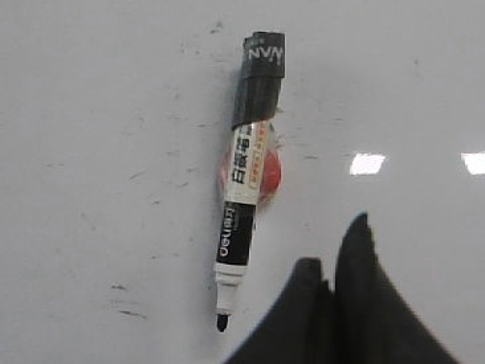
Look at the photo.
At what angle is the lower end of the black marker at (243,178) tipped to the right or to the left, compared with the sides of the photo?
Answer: 9 deg to the left
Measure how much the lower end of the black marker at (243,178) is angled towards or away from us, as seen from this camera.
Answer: 1 deg away from us
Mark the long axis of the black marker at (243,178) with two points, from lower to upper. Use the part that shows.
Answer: (220,330) and (266,30)
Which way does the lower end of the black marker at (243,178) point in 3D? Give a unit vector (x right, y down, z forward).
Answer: [-0.15, 0.99, 0.02]
